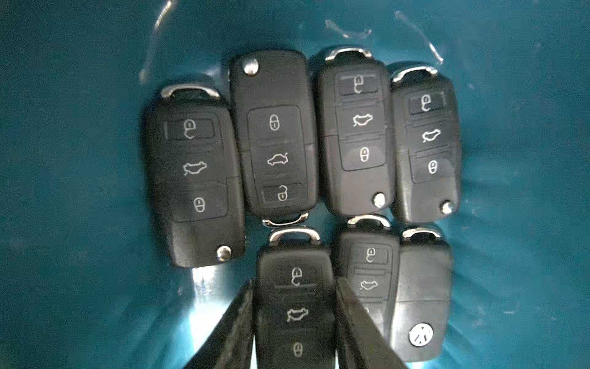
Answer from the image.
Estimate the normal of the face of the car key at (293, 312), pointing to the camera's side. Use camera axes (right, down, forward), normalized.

[0.03, -0.07, -1.00]

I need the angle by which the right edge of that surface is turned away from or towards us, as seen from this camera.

Away by 1°

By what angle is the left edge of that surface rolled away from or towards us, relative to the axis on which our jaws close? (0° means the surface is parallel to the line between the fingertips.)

Towards by 2°

